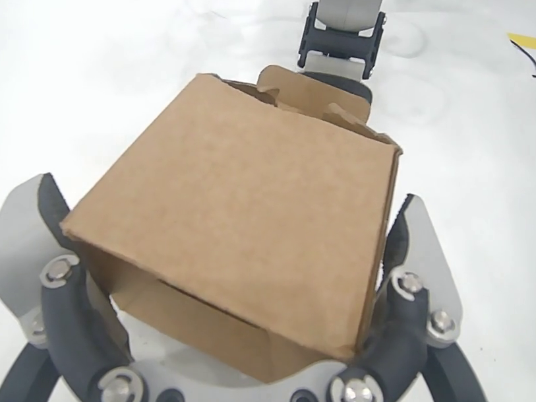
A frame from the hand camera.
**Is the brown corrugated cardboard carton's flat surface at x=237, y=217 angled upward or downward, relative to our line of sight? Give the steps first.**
Normal (right, down, forward): x=0.14, y=-0.43, z=-0.89
Result: Up.

